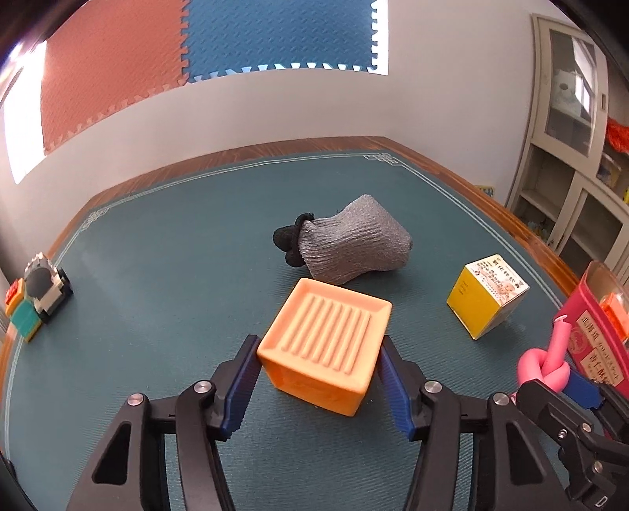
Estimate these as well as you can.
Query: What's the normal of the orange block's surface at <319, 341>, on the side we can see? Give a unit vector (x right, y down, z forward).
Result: x=-0.02, y=-0.76, z=-0.65
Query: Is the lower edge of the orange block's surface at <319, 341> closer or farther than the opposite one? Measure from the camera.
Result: Closer.
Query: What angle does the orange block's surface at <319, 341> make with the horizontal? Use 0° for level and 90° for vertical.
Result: 1 degree.
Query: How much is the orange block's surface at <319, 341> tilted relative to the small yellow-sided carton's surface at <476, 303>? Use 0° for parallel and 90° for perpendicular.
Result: 90 degrees.
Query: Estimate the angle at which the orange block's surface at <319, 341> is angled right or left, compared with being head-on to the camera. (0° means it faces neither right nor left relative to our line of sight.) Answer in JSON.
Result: {"direction": "none", "degrees": 0}
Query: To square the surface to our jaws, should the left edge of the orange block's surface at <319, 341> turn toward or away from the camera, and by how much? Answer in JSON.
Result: {"turn": "toward", "degrees": 1}
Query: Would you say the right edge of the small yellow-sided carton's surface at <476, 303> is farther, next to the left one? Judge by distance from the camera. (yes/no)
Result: No.
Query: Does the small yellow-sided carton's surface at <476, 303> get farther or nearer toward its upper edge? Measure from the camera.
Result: Nearer.
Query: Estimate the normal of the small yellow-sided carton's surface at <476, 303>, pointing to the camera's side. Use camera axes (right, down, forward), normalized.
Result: x=-0.94, y=0.23, z=-0.25
